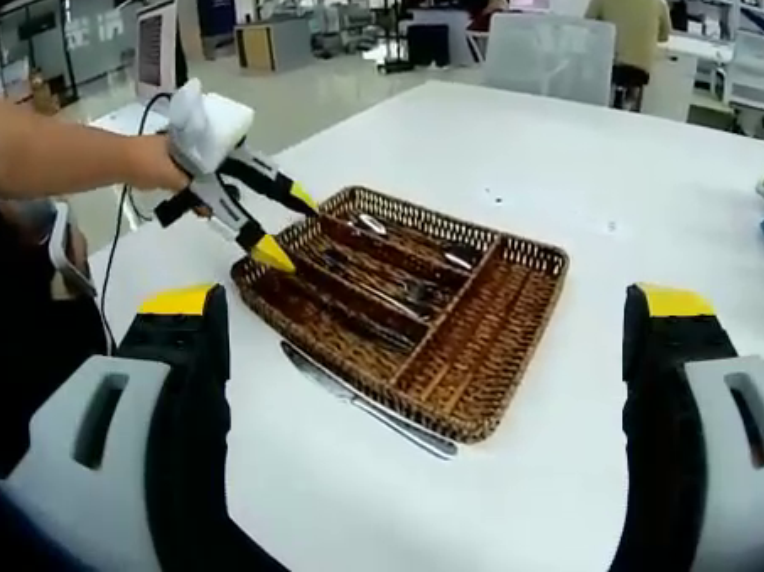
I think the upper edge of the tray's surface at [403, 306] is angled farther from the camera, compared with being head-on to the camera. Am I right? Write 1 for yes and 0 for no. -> 1
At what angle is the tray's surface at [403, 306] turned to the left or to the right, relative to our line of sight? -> To the left by 6 degrees
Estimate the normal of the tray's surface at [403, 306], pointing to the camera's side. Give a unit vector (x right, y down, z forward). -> x=-0.11, y=-0.65, z=-0.75
